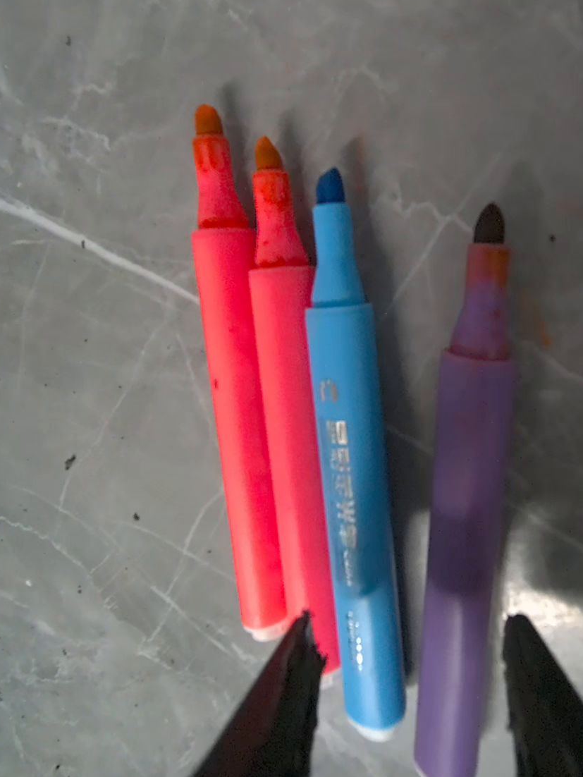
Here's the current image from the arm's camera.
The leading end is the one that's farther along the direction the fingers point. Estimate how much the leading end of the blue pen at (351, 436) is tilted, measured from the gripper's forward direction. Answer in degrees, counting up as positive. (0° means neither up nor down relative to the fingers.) 71
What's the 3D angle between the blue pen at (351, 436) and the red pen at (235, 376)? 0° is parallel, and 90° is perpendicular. 0°
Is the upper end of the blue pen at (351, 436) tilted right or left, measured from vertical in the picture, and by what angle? 5° left
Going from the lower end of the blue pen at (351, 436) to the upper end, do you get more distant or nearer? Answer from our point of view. nearer
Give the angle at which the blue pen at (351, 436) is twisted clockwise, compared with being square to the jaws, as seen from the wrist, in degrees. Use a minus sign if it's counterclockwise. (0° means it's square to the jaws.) -4
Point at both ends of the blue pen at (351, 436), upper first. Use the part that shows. (329, 169) and (380, 741)
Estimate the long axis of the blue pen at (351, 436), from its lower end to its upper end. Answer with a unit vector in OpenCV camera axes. x=-0.11, y=-0.98, z=-0.15
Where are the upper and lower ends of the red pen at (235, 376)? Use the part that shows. (204, 105) and (266, 640)
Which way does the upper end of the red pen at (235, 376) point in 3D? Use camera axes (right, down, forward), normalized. x=-0.11, y=-0.98, z=-0.15
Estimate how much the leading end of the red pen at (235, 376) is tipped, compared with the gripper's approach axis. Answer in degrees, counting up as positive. 71
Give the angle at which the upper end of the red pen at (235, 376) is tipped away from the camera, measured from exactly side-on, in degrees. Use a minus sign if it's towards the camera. -9
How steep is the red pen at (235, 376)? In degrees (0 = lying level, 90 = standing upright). 2°
